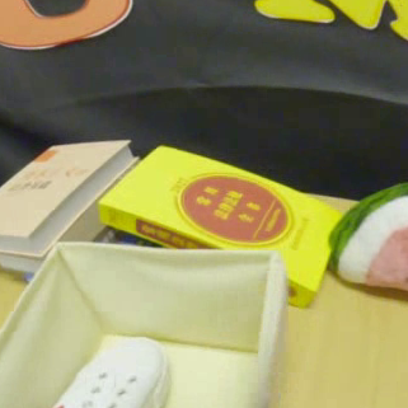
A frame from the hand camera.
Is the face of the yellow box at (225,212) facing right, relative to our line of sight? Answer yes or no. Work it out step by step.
Normal (right, down, forward): [0.14, -0.74, -0.66]
Result: Yes.
